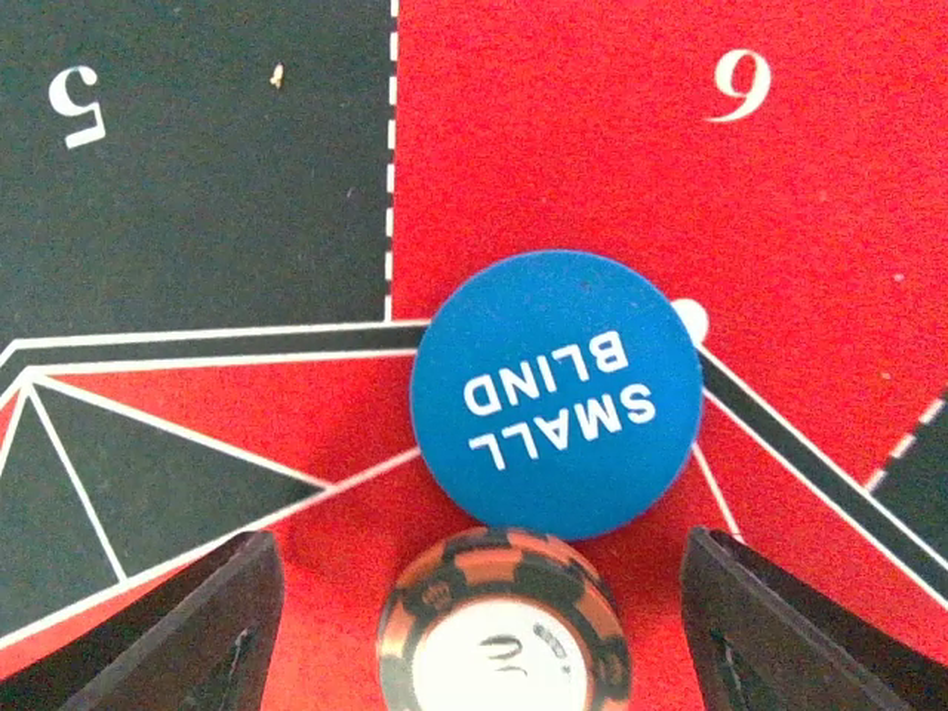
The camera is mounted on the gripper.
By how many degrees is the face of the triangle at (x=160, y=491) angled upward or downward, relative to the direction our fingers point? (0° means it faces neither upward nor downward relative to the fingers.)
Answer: 23° up
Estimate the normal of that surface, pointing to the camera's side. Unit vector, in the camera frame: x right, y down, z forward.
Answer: x=-0.05, y=0.03, z=-1.00
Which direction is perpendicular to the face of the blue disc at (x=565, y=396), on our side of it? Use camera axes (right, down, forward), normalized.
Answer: x=-0.06, y=0.02, z=-1.00
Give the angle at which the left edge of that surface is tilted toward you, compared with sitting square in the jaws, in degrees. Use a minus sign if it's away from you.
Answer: -3
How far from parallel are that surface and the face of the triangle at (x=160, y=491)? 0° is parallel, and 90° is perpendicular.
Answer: 1°
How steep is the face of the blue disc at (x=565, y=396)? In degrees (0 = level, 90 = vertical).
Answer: 1°
